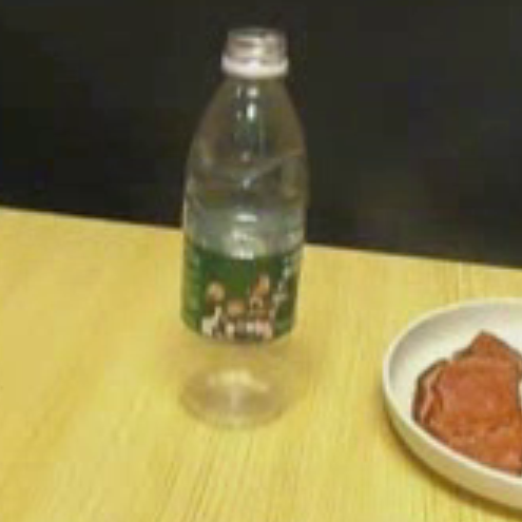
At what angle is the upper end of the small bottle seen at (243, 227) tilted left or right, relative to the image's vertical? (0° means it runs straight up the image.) right by 2 deg
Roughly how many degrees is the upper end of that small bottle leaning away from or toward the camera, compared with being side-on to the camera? toward the camera by 20 deg
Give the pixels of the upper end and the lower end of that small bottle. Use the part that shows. (252, 29) and (237, 425)
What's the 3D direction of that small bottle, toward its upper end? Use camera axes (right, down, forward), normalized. [0.04, -0.93, -0.36]
